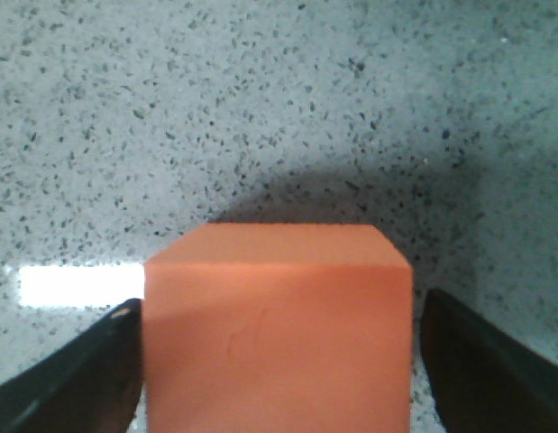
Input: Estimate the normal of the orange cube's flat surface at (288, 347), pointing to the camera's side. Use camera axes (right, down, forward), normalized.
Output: [-0.05, 0.09, -0.99]
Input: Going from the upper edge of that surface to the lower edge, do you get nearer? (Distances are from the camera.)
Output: No
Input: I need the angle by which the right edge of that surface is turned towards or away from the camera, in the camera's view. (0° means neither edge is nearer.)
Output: Towards the camera by 2 degrees
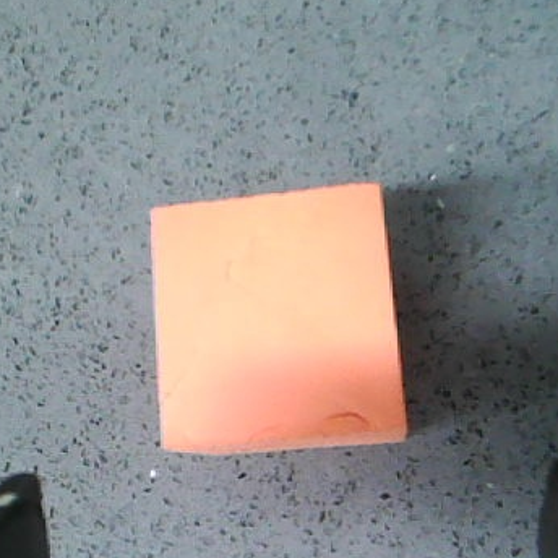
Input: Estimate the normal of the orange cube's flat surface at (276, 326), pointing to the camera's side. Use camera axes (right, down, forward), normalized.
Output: [-0.14, -0.23, -0.96]
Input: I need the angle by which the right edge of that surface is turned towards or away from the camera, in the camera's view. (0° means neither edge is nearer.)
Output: Towards the camera by 8 degrees
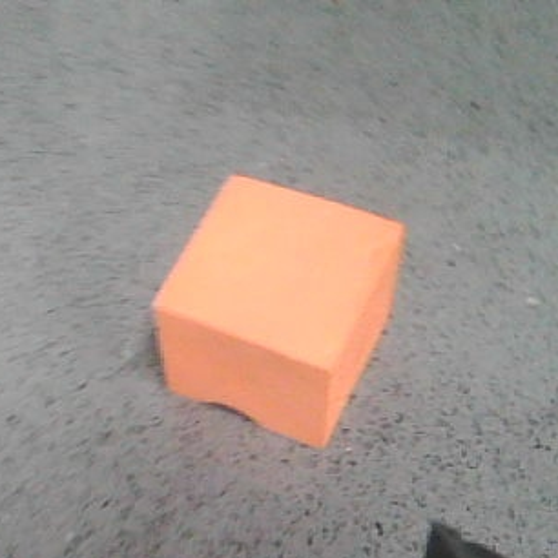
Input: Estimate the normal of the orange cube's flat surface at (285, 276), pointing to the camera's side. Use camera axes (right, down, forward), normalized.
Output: [0.00, -0.56, -0.83]
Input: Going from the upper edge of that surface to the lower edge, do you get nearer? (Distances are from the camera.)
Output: Yes
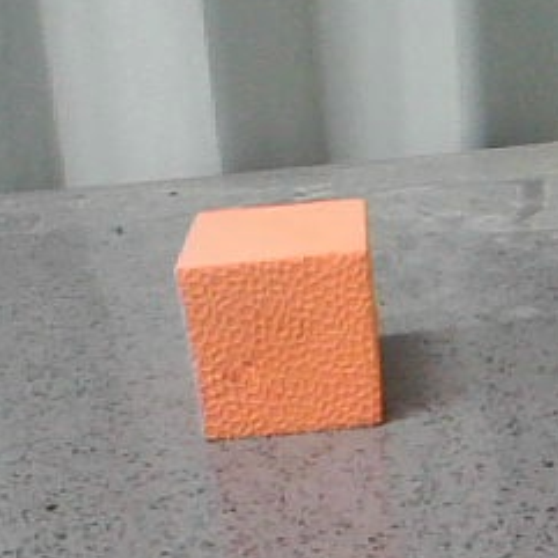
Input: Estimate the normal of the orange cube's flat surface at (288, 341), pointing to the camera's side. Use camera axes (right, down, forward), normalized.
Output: [-0.05, 0.32, -0.95]
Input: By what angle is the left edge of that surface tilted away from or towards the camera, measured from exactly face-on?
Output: Away from the camera by 2 degrees
